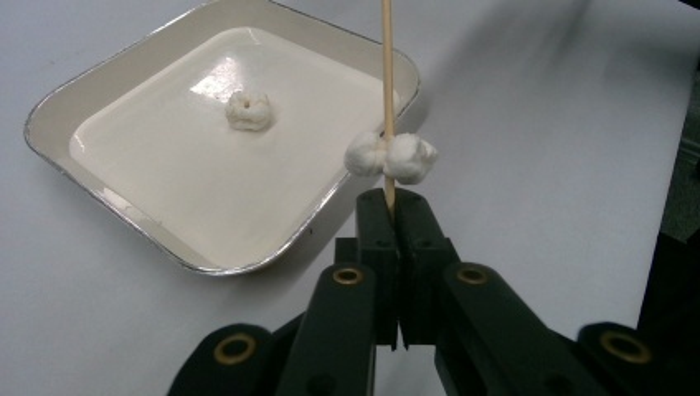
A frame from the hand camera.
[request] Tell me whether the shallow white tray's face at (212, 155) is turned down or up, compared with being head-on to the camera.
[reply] Up.
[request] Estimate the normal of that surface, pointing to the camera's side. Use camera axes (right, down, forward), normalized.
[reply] x=0.00, y=-0.54, z=-0.84
